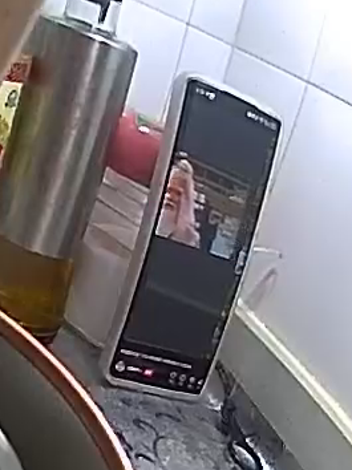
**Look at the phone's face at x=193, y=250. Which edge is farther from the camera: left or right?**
The right edge

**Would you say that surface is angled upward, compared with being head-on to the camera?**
No

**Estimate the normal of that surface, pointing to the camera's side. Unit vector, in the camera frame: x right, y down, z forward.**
(0.58, 0.28, -0.77)

